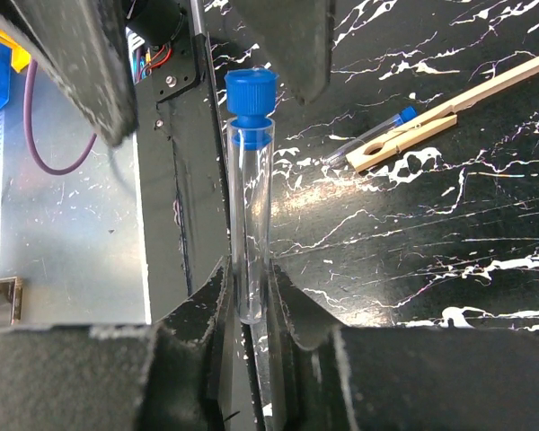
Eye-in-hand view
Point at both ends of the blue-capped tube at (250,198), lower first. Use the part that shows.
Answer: (249,323) and (250,69)
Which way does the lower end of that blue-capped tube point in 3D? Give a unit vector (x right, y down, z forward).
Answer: (-0.03, 0.84, 0.54)
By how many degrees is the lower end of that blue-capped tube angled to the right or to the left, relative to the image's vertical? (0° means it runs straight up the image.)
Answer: 0 degrees
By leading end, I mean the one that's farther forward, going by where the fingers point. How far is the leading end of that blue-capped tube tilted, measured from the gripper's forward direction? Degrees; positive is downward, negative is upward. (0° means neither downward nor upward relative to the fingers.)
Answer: -74
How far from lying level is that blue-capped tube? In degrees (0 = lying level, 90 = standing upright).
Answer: 37 degrees
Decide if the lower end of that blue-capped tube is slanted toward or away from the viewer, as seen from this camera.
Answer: away from the viewer
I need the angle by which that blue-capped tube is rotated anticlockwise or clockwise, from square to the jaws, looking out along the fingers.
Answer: 1 degree clockwise
